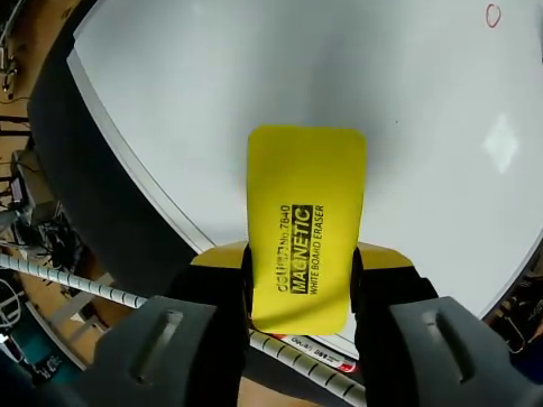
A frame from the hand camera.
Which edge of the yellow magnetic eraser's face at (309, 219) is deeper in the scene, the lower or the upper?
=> lower
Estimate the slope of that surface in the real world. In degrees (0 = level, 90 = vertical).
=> 5°
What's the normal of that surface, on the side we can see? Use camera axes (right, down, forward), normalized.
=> x=-0.10, y=0.19, z=-0.98
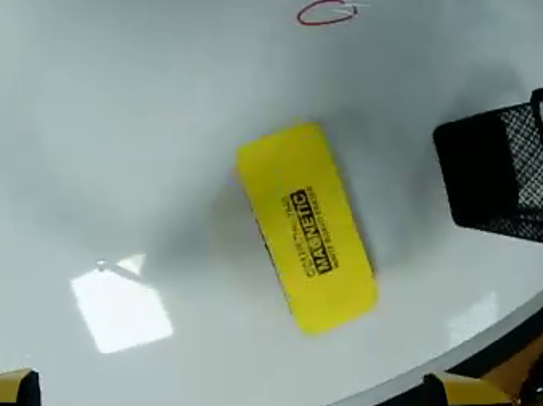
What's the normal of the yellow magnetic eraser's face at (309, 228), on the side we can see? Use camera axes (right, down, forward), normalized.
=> x=0.11, y=0.00, z=-0.99
